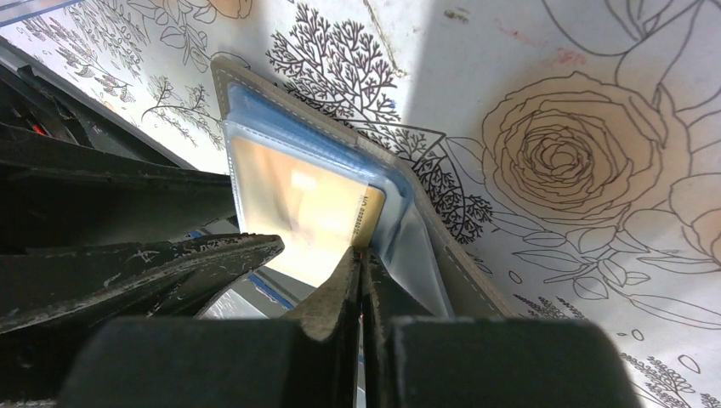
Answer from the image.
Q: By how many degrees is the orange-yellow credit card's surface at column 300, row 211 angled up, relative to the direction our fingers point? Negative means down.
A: 6
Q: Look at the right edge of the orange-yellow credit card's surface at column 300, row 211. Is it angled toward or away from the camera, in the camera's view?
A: Toward
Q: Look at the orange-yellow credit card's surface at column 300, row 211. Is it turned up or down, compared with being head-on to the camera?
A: Down
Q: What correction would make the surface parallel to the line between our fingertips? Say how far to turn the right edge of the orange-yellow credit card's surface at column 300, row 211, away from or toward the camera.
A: Turn it 24° away from the camera
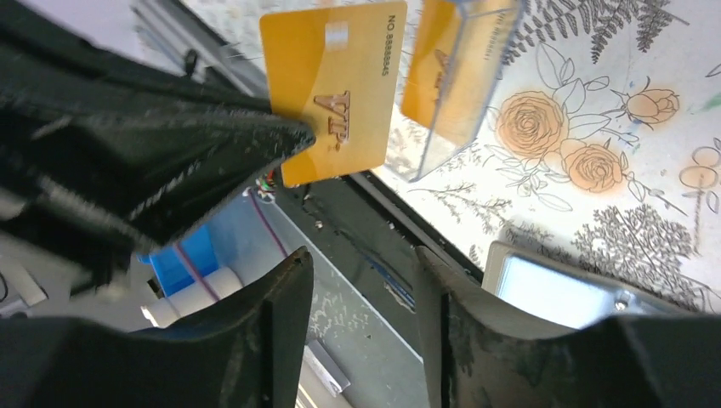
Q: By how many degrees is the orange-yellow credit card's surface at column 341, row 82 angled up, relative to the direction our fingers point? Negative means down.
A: -3
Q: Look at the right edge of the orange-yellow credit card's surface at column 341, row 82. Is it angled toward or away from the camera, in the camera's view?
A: Away
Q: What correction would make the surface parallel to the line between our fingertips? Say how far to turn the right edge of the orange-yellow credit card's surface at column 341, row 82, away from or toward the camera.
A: Turn it 18° toward the camera
